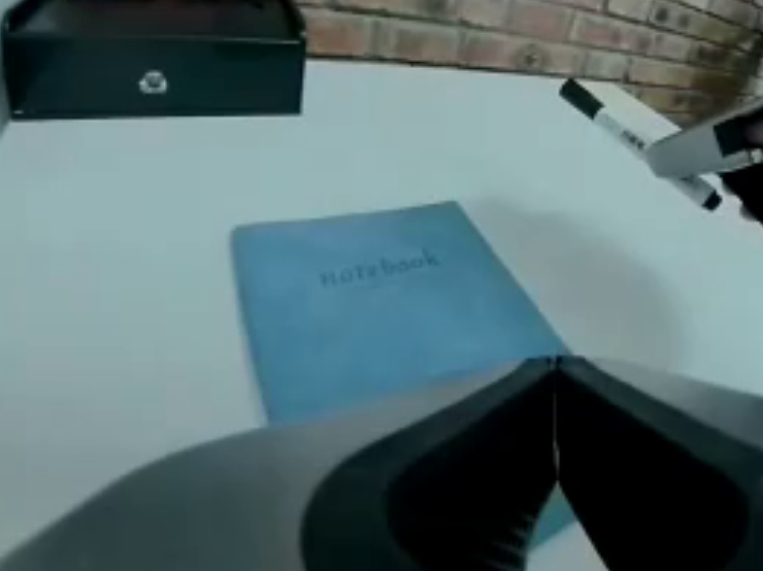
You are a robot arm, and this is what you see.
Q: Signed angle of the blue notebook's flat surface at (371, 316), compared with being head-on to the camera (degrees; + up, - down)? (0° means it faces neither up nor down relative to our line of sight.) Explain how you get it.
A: Normal (right, down, forward): [0.08, -0.65, -0.76]
Result: 37
